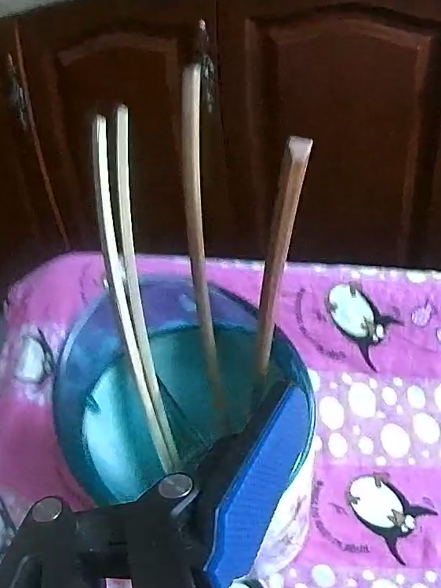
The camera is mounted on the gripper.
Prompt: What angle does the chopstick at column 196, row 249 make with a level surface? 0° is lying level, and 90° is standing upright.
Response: 65 degrees

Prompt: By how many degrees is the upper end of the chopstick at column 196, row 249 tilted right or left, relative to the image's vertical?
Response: Left by 5 degrees

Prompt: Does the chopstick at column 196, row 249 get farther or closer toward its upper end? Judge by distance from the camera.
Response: Closer

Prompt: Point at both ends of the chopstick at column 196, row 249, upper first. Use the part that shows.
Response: column 192, row 64 and column 225, row 433

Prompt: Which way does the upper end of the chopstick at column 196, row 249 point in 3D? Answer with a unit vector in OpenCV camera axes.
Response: x=-0.11, y=-0.94, z=-0.33

